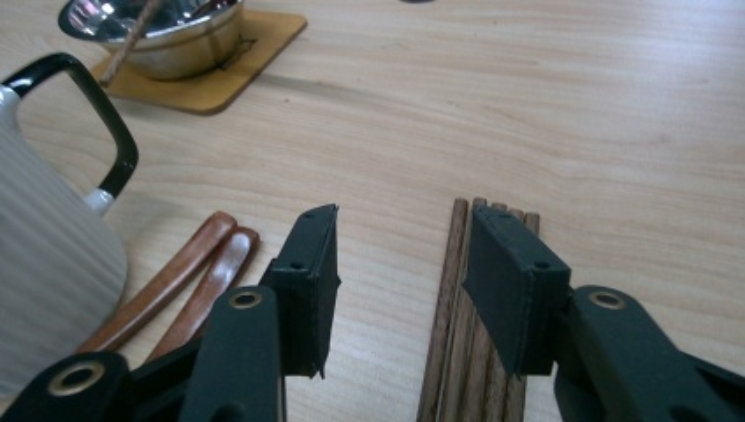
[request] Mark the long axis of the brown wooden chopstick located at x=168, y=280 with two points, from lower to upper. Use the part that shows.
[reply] x=92, y=360 and x=230, y=215
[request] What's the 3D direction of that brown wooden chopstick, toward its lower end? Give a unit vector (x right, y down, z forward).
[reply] x=-0.49, y=0.70, z=-0.51
